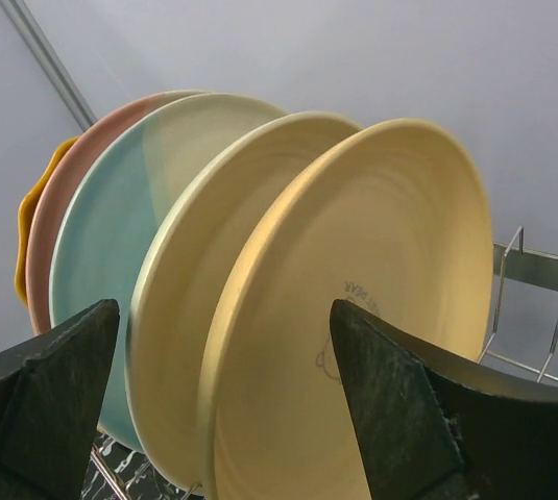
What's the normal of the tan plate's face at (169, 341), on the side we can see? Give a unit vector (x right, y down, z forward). (0.78, 0.16, -0.60)
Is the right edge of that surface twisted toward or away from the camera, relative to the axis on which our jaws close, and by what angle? Away by 45 deg.
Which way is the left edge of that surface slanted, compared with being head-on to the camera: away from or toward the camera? Toward.
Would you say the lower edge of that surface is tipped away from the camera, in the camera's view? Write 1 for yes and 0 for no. 1
